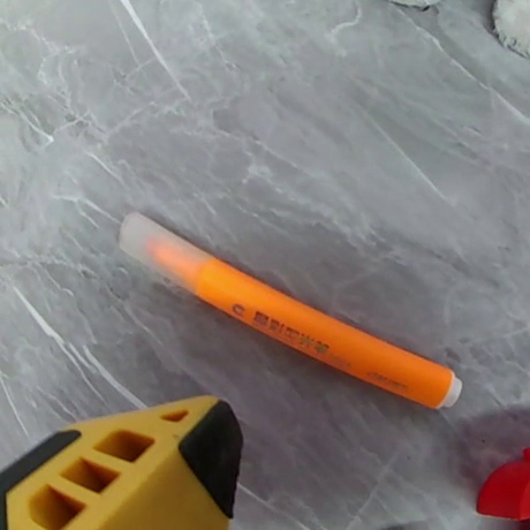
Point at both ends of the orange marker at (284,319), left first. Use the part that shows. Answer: (123,223) and (458,397)
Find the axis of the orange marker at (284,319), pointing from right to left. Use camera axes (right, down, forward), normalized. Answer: x=-0.88, y=-0.45, z=0.13
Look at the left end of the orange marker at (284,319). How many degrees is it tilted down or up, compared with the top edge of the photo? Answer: Up by 27 degrees
